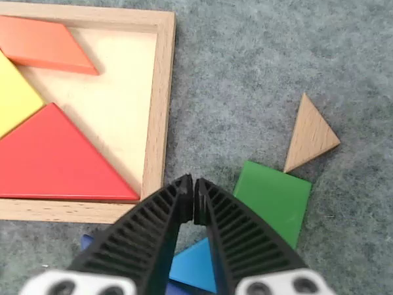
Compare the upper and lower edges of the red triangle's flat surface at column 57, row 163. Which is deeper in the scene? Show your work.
Normal (right, down, forward): [0.03, -0.24, -0.97]
Result: upper

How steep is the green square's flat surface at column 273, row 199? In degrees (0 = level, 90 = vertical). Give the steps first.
Normal (right, down, forward): [-0.04, -0.29, -0.96]
Up: [-0.01, -0.26, -0.97]
Result: 3 deg

